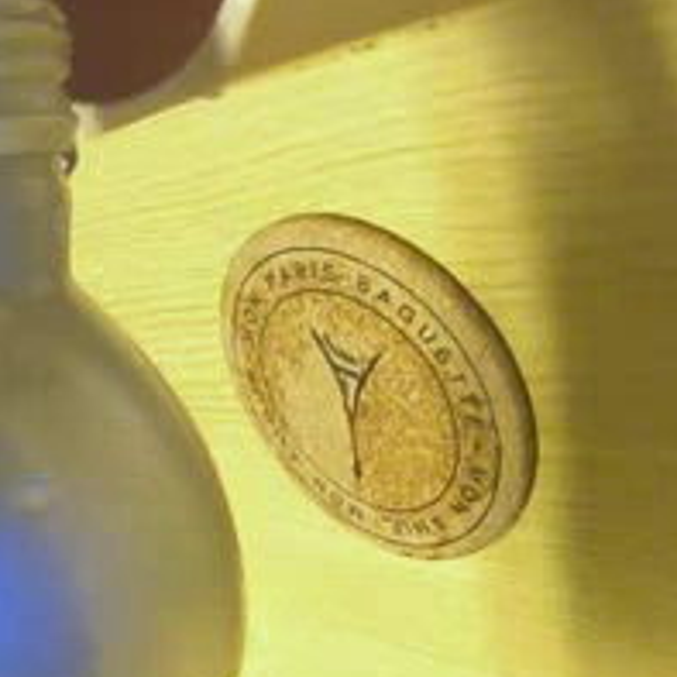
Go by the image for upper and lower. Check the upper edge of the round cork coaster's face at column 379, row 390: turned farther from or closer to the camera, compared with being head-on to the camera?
Closer.
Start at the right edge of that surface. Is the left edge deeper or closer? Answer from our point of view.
Deeper.
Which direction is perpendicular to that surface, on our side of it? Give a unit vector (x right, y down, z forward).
x=-0.63, y=0.45, z=-0.63
